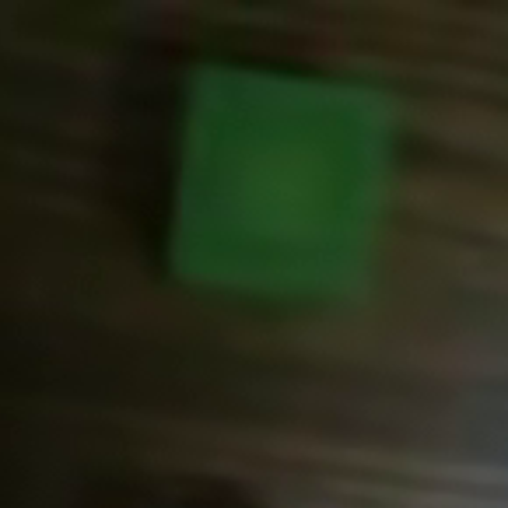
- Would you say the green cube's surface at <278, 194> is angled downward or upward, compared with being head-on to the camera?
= up
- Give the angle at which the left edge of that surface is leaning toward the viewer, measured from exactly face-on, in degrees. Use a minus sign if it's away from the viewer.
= 8
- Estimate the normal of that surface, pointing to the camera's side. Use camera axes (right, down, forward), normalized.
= (0.12, -0.11, -0.99)
